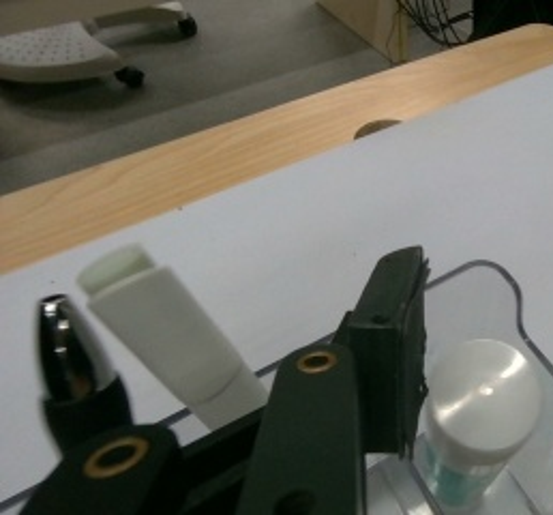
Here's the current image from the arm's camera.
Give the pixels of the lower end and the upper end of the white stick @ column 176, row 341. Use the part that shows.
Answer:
column 241, row 420 and column 106, row 255
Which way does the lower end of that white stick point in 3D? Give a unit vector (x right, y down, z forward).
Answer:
x=0.42, y=0.80, z=0.44
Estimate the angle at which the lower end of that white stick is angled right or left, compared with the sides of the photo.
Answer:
Right by 39°
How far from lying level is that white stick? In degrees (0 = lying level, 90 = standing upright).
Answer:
67°
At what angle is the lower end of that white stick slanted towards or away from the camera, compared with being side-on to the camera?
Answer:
Away by 29°
